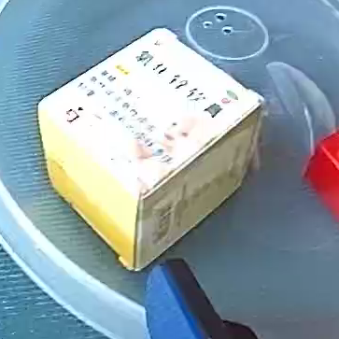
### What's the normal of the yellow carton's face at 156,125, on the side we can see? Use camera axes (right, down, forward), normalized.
(0.06, -0.58, -0.81)

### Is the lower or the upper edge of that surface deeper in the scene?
upper

